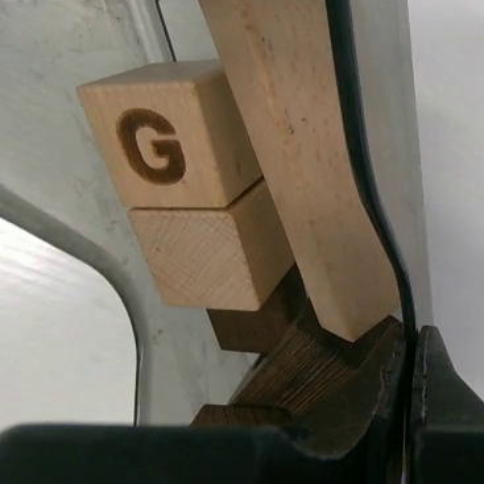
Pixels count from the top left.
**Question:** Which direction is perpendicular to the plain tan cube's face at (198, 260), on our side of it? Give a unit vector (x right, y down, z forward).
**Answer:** [-0.41, 0.59, -0.70]

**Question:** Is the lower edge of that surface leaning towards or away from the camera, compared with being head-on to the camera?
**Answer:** away

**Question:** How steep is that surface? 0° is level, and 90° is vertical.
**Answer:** 37°

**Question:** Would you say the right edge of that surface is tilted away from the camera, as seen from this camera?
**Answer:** no

